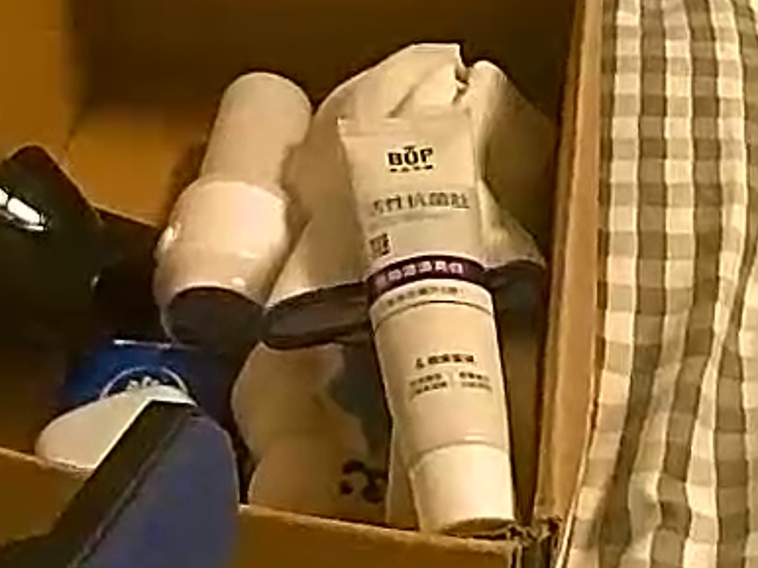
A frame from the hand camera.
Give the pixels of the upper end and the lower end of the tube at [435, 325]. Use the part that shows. [410, 113] and [466, 535]
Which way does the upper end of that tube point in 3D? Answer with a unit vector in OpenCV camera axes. x=-0.06, y=-0.75, z=0.66
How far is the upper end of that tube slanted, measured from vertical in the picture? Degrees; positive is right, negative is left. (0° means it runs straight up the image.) -8
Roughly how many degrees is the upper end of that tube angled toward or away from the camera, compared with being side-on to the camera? 41° away
